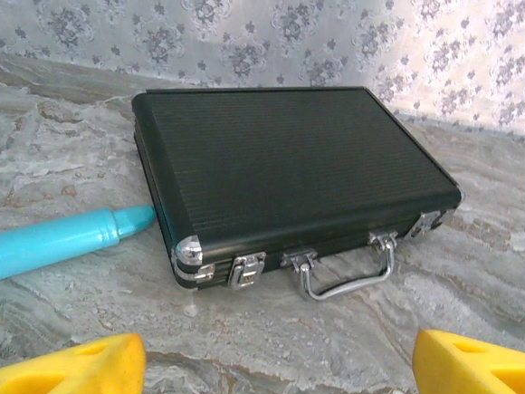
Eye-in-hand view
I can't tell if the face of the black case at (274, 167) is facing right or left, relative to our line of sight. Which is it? right
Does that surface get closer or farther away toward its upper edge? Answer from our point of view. farther away
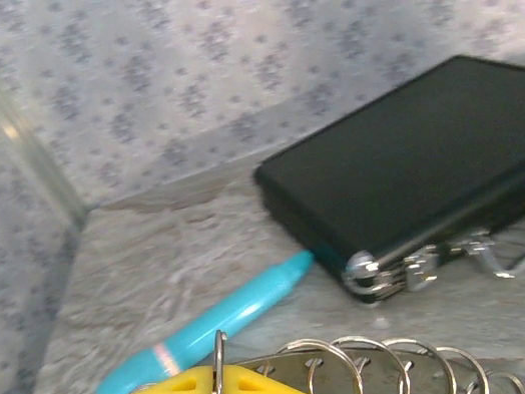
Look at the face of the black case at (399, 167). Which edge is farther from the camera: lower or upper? the upper edge
